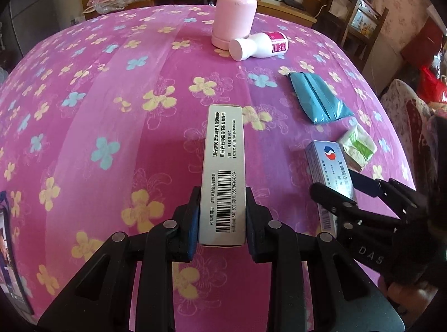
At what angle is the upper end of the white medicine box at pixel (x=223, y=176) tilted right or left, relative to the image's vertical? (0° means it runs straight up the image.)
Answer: 2 degrees right
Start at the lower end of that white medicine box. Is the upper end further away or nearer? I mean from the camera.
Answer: Further away
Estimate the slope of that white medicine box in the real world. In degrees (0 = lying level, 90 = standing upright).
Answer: 0 degrees
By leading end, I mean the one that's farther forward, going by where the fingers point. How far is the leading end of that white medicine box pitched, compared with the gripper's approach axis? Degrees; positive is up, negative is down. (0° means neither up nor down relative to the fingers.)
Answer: 46
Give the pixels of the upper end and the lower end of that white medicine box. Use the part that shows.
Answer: (x=226, y=104) and (x=220, y=247)
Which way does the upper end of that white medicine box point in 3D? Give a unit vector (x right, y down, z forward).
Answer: x=0.04, y=-0.91, z=0.41
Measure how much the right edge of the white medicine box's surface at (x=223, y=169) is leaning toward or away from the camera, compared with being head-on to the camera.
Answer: 3 degrees away from the camera
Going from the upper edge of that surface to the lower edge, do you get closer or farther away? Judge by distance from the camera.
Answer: Closer
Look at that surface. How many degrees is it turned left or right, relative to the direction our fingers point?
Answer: 2 degrees right
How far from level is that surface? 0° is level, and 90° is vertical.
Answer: 5 degrees
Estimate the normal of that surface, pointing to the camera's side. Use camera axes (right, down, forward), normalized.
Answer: x=0.05, y=-0.41, z=-0.91
